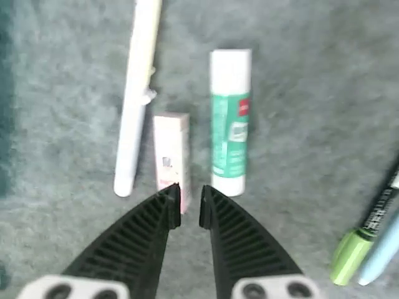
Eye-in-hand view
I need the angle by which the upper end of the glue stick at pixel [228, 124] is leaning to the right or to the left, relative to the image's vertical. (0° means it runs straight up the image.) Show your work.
Ends: upper [230, 49]; lower [227, 196]
Result: 1° right
